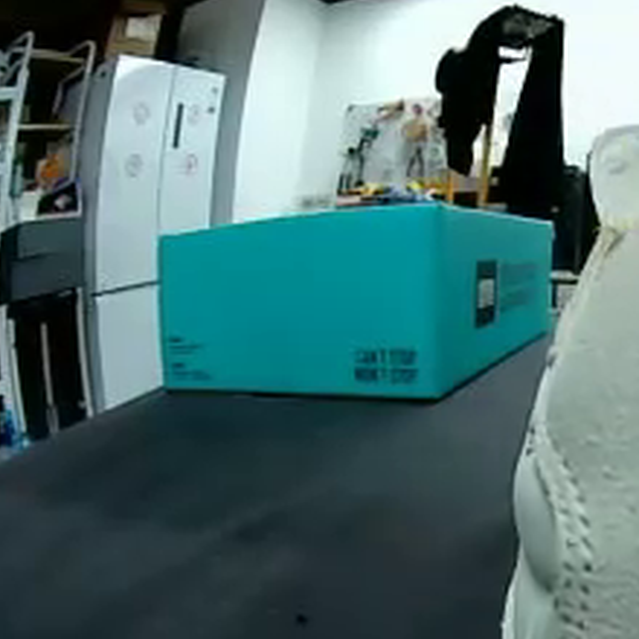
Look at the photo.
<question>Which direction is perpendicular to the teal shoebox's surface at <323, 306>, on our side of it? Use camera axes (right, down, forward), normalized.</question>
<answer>(-0.55, 0.14, -0.83)</answer>
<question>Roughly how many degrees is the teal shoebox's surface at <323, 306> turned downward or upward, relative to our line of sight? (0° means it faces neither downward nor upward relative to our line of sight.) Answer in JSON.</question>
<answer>{"direction": "down", "degrees": 8}</answer>
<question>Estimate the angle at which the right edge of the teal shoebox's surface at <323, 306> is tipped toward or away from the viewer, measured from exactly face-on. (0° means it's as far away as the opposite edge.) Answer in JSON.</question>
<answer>{"direction": "toward", "degrees": 33}</answer>
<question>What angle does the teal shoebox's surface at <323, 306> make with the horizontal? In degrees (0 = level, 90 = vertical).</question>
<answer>89°</answer>
